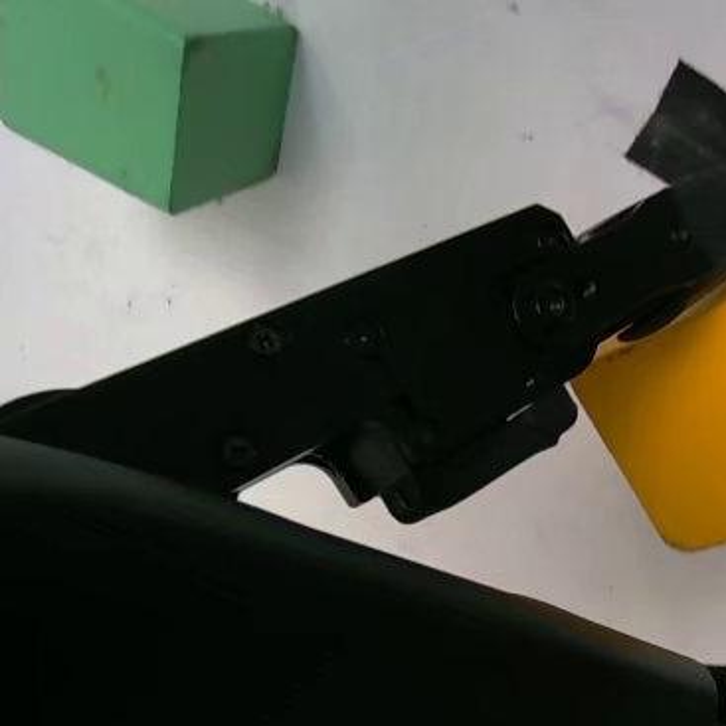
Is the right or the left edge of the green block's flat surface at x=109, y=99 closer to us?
right

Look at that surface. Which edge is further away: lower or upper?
lower

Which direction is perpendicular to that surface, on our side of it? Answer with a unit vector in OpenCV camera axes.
(-0.41, 0.47, -0.78)

